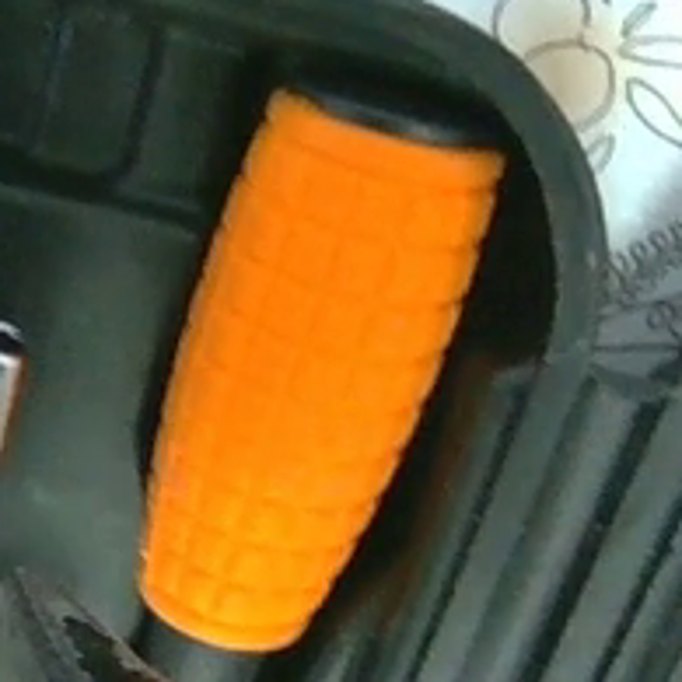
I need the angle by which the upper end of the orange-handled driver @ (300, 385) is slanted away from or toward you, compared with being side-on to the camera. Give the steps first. Ends: upper (397, 113); lower (207, 645)
Axis, lower to upper (right, down, forward): (0.31, -0.89, -0.33)
Result: Toward by 22°
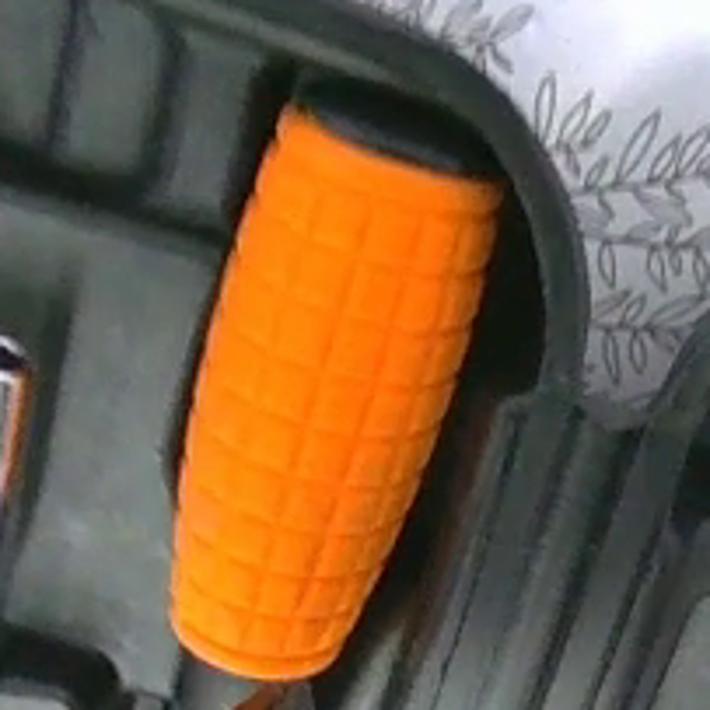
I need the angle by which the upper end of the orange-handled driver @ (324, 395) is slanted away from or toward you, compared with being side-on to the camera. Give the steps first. Ends: upper (401, 107); lower (251, 678)
Axis, lower to upper (right, down, forward): (0.25, -0.90, -0.36)
Result: Toward by 24°
